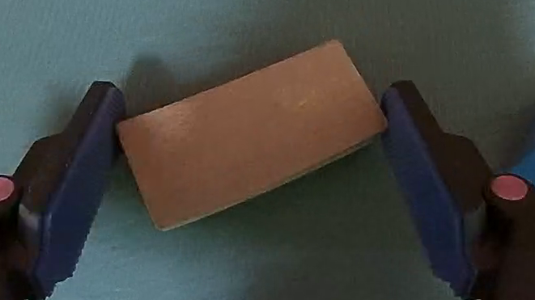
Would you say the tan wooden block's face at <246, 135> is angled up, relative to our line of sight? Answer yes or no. Yes.
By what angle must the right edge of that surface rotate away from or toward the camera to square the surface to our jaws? Turn it 2 degrees toward the camera.
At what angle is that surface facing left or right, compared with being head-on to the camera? 2 degrees right.
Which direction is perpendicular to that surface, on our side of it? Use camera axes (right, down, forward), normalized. [0.07, -0.32, -0.95]
